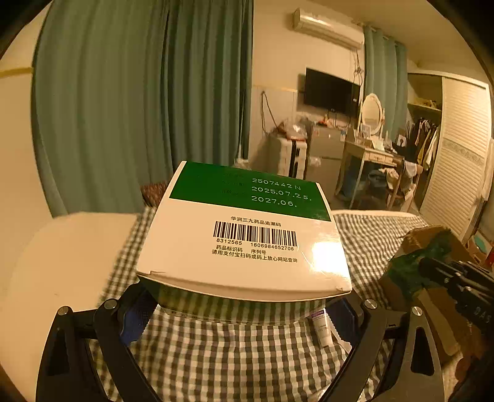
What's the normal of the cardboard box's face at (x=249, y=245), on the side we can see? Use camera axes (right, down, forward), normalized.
(0.16, -0.66, -0.74)
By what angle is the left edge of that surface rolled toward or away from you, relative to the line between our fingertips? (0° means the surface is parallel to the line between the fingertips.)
Toward by 7 degrees.
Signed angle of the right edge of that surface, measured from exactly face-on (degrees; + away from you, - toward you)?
12
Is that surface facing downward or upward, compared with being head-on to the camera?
Up.
